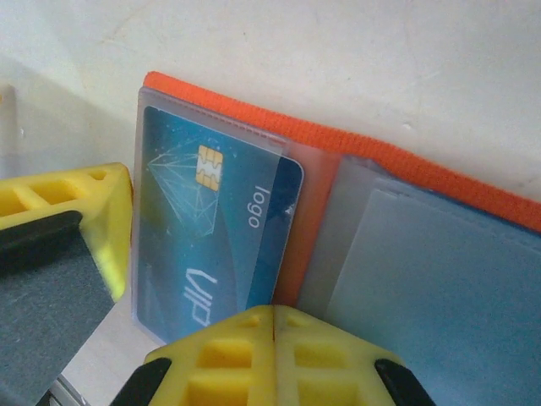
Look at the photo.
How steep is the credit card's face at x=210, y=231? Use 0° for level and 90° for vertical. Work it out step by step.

Normal (right, down, forward): x=-0.54, y=0.28, z=-0.80
Up: x=-0.51, y=0.28, z=-0.81
Result: 2°.

